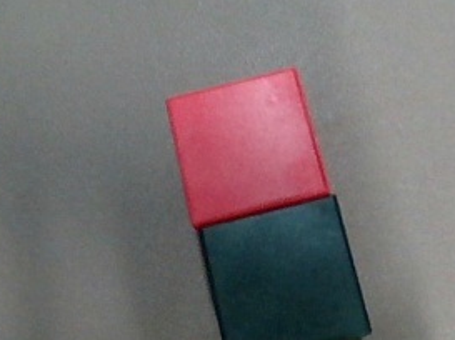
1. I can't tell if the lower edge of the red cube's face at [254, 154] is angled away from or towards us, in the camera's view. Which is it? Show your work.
Normal (right, down, forward): x=-0.16, y=-0.29, z=-0.94
Result: Towards
